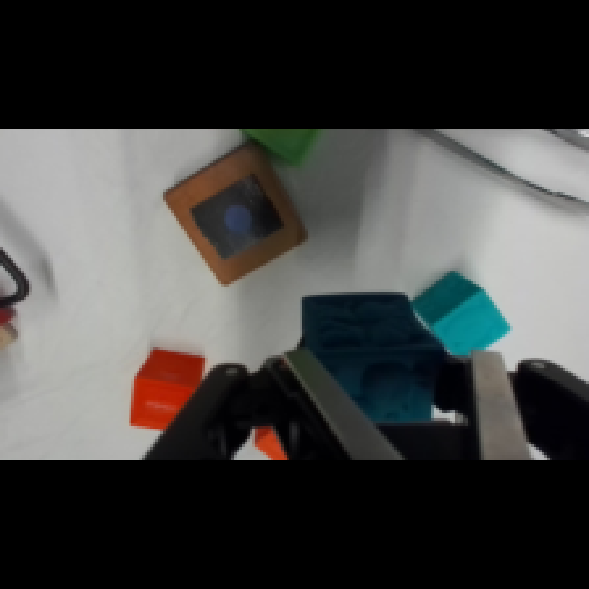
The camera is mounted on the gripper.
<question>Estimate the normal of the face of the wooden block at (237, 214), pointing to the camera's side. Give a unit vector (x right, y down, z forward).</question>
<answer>x=0.04, y=0.35, z=-0.94</answer>
